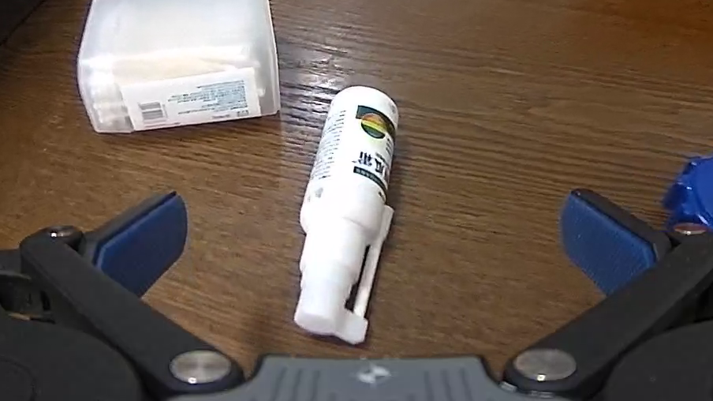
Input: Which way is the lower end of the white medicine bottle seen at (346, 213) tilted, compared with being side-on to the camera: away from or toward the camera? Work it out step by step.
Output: Ends: lower (328, 339); upper (365, 86)
Axis, upper to lower (right, down, forward): [-0.12, 0.91, -0.41]
Result: Toward the camera.
